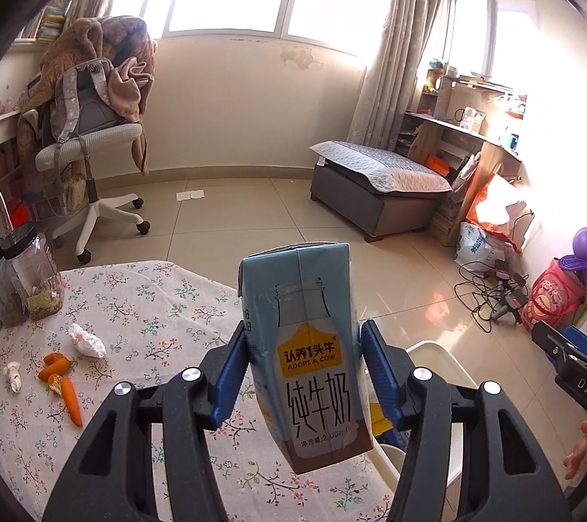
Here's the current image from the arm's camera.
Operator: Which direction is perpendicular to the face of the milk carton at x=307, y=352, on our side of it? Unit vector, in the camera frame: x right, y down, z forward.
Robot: x=0.12, y=-0.07, z=-0.99
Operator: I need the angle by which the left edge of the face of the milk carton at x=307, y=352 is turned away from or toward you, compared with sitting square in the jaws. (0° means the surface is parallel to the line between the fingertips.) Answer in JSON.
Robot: {"direction": "toward", "degrees": 9}
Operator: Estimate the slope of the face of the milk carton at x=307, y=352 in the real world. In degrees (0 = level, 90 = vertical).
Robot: 49°
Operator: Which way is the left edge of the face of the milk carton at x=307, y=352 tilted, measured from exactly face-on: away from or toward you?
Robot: toward
